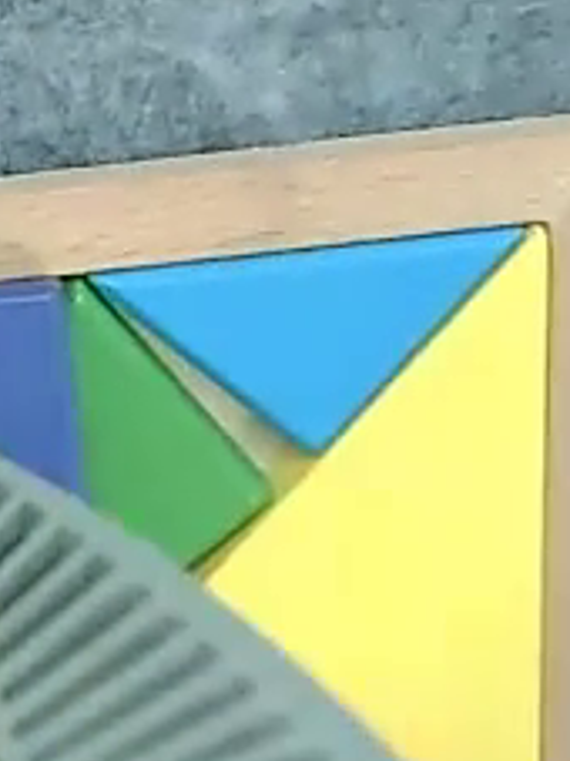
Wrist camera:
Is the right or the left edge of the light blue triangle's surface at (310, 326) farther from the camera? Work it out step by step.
Normal (right, down, forward): x=0.23, y=0.39, z=-0.89
Result: right

